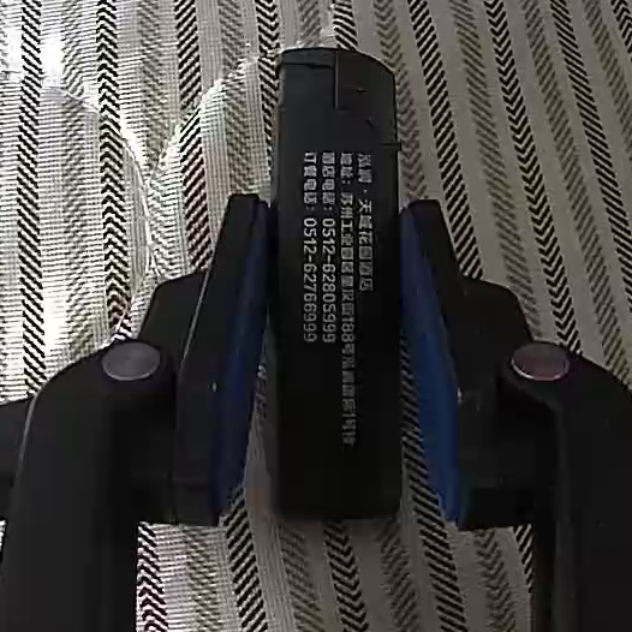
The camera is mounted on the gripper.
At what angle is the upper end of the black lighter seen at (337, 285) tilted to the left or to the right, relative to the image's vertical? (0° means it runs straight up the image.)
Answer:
0 degrees
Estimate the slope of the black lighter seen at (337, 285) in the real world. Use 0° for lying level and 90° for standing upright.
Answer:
7 degrees
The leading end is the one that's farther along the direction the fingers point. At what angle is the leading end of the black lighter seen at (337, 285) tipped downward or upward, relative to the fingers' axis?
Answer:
Upward by 54 degrees
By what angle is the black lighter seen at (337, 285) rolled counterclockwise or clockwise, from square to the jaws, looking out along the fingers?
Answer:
Counterclockwise by 1 degree
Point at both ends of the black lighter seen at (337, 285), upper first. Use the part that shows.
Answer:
(335, 47) and (339, 520)
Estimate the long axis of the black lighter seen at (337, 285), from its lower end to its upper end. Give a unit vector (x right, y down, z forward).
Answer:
x=0.00, y=-1.00, z=-0.03
